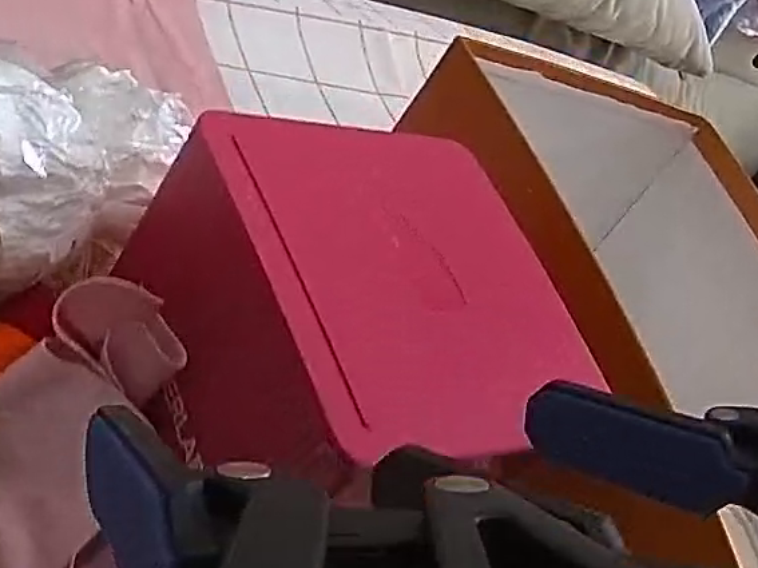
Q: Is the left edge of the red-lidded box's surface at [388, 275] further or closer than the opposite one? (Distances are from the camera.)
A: closer
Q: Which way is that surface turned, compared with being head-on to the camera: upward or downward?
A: upward
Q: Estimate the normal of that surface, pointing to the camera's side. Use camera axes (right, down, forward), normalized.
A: x=0.54, y=-0.60, z=-0.59
